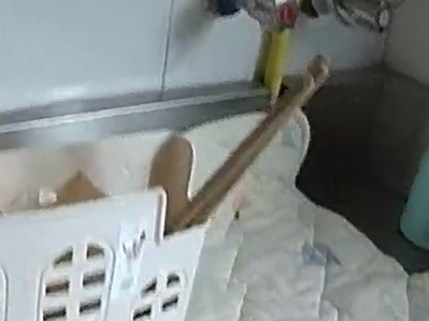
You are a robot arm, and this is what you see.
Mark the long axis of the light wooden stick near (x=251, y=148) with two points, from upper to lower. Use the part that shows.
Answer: (x=325, y=59) and (x=174, y=235)
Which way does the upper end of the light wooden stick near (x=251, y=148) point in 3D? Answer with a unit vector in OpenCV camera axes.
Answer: (0.51, -0.61, -0.61)
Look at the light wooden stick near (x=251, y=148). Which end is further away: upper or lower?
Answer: Lower
